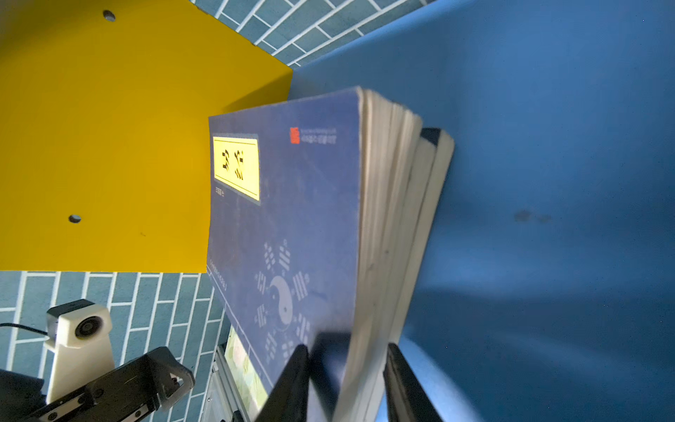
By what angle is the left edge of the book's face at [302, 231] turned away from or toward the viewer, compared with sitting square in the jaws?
50 degrees away
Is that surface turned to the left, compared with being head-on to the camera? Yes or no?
Yes
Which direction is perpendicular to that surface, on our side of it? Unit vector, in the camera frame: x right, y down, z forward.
[-0.78, 0.00, -0.63]
